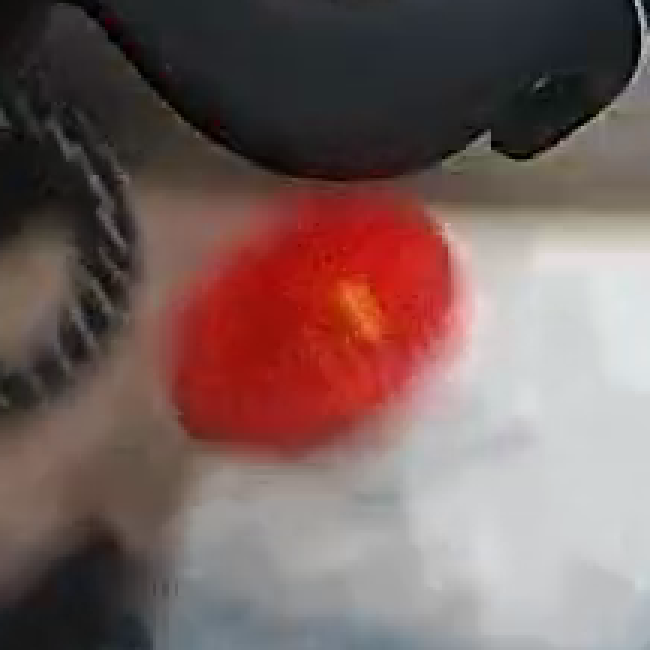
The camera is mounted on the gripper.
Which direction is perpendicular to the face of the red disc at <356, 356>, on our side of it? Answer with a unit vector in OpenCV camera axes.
[-0.41, -0.49, -0.77]

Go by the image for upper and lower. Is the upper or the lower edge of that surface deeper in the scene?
The upper edge

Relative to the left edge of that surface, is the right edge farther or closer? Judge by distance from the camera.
Closer

